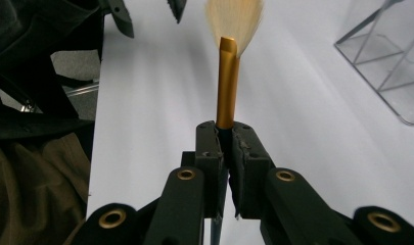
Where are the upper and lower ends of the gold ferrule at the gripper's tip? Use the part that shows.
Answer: [230, 37] and [225, 128]
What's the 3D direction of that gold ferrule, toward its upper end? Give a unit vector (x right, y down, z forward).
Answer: (0.00, -0.87, -0.50)
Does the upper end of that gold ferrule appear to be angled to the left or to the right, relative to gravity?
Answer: right
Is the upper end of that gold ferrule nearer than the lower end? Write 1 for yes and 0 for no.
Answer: 1
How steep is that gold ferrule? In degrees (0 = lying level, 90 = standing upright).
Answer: 62 degrees
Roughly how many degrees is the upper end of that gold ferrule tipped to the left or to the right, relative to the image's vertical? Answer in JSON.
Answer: {"direction": "right", "degrees": 3}
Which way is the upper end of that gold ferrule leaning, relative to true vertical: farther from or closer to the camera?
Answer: farther
